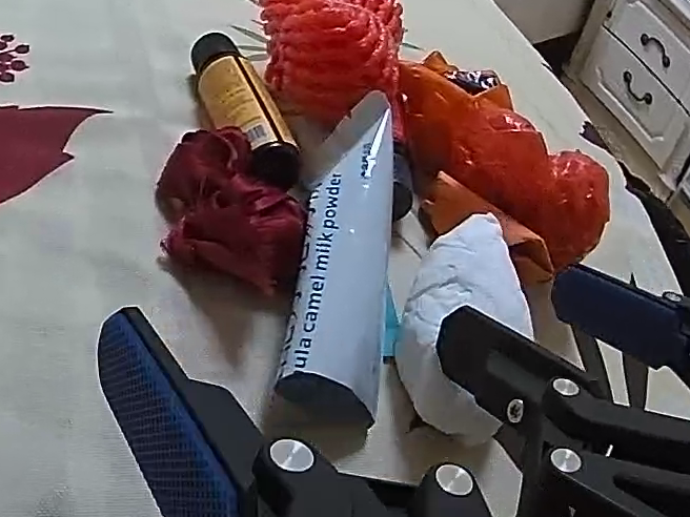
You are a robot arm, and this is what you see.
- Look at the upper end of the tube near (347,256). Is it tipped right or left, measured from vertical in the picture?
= right
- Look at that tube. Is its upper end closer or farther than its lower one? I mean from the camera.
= farther
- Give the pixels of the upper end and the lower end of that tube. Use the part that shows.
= (363,92) and (312,417)
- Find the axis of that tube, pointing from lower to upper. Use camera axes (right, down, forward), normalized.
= x=0.13, y=-0.84, z=0.53
